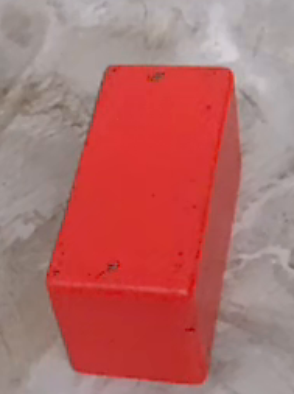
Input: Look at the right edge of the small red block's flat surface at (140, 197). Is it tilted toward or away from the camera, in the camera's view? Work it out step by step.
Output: Normal (right, down, forward): (-0.13, -0.66, -0.74)
Result: toward
